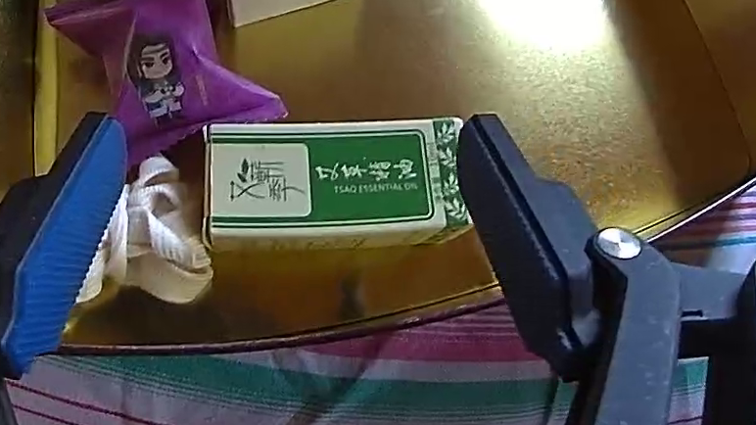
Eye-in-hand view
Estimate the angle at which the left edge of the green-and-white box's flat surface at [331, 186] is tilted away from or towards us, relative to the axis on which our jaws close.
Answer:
3° towards
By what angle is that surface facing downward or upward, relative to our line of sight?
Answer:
14° up
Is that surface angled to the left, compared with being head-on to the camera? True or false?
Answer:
False
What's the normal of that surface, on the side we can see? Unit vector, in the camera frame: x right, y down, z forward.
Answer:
(0.21, -0.19, -0.96)
